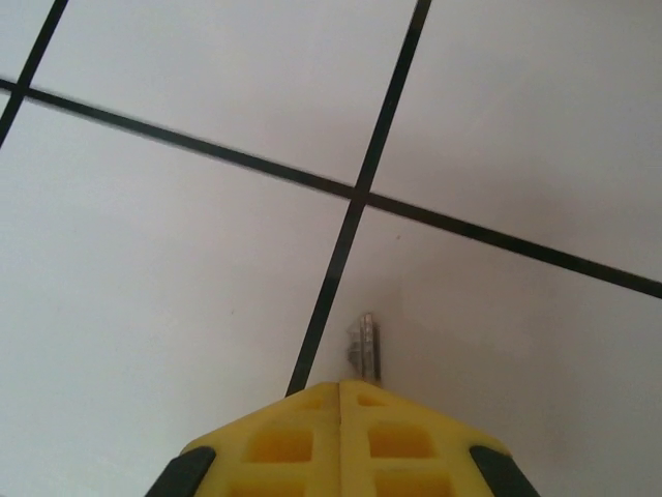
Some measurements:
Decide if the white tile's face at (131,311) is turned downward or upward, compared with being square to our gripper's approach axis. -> Upward
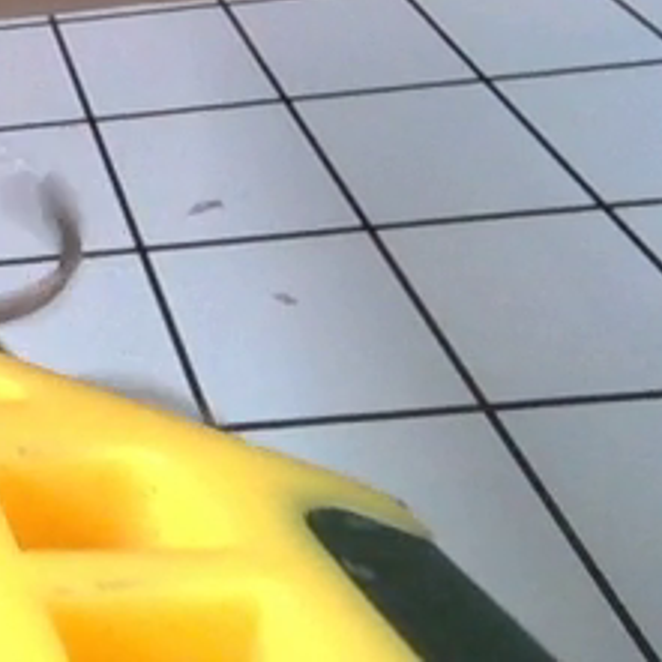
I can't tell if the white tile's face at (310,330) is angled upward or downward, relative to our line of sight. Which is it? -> Upward
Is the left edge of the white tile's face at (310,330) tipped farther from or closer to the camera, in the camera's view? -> Closer to the camera
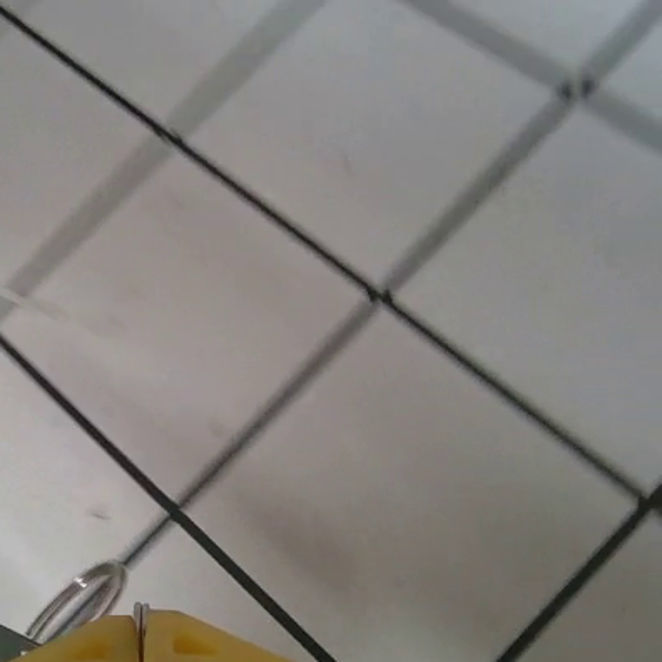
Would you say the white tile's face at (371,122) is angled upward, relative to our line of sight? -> Yes
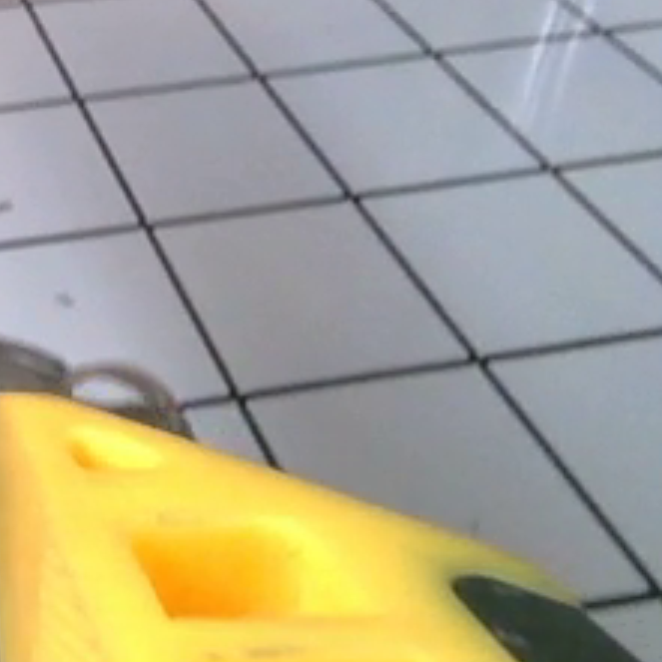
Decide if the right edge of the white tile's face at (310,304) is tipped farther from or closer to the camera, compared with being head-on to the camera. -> Farther from the camera
